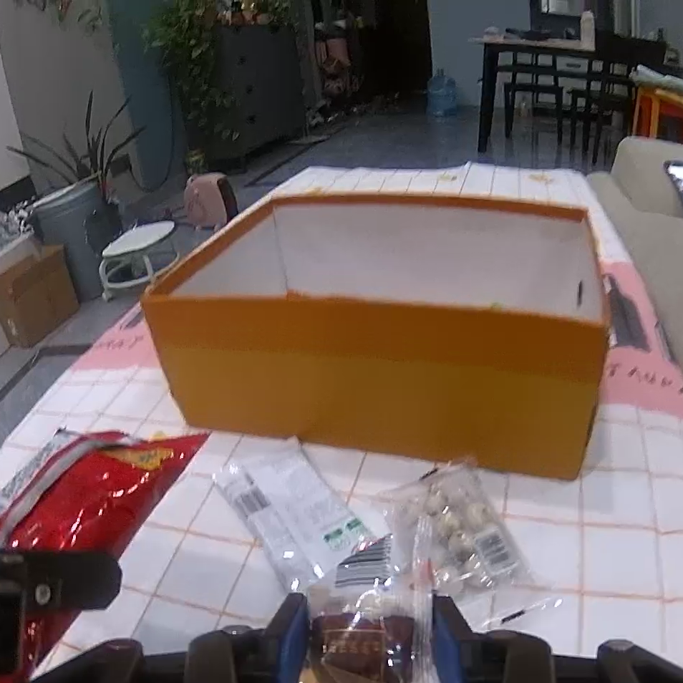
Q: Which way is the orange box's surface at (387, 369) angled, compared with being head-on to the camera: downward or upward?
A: Downward
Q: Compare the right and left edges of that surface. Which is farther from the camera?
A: The left edge
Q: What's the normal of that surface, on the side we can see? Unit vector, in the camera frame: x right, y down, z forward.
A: (-0.32, 0.52, -0.79)
